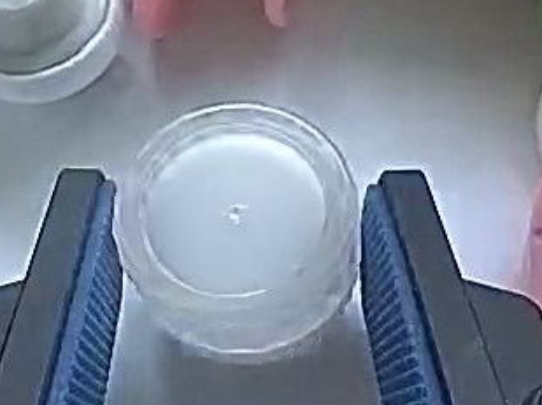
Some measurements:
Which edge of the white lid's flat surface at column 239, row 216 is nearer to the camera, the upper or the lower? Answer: the lower edge
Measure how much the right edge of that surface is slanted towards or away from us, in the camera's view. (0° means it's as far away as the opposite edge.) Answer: towards us by 11°
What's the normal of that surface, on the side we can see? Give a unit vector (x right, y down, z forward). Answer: (-0.15, -0.26, -0.95)
